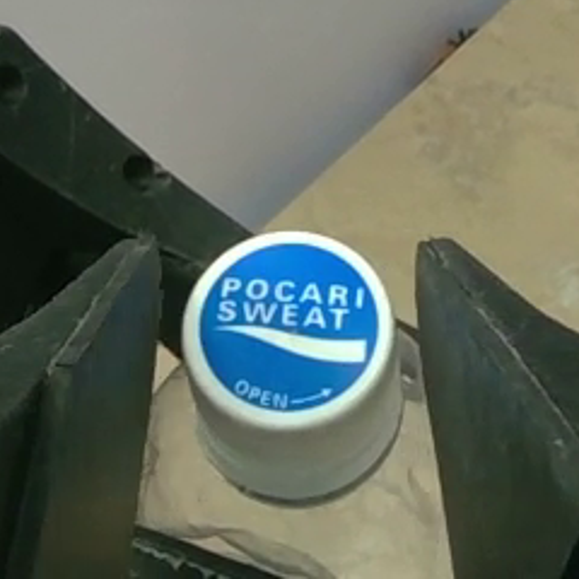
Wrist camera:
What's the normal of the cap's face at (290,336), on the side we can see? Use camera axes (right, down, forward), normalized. x=-0.11, y=-0.38, z=-0.92
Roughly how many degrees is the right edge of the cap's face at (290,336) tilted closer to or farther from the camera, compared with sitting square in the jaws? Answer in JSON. {"direction": "closer", "degrees": 6}
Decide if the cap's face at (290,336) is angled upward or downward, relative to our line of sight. up
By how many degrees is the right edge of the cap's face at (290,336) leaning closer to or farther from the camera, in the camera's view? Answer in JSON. {"direction": "closer", "degrees": 7}
